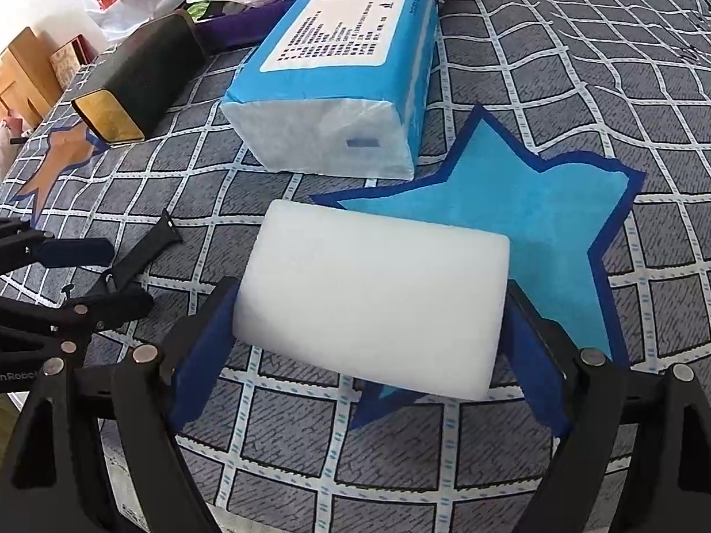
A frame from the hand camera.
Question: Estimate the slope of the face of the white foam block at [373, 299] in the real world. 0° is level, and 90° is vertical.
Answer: 11°

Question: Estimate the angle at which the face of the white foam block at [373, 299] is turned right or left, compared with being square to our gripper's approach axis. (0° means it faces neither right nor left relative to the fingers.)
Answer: left by 10°

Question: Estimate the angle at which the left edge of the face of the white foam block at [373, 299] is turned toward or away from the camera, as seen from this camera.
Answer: away from the camera by 7°

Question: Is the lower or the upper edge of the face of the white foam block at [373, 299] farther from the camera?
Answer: the upper edge

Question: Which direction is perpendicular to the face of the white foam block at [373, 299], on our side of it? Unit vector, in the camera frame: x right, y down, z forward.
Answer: (-0.16, -0.25, -0.95)

